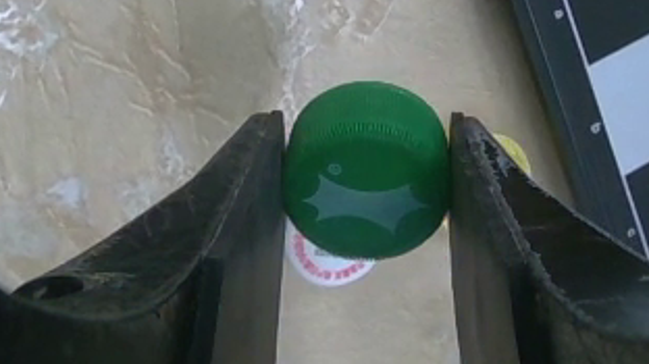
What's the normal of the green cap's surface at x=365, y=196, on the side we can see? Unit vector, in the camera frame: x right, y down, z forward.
(-0.05, 0.49, -0.87)
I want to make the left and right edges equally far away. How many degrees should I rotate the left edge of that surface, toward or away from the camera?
0°
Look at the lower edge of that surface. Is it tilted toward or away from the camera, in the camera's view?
away
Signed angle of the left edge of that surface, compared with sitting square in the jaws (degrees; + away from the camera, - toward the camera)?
-1
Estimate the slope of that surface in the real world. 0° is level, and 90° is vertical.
20°
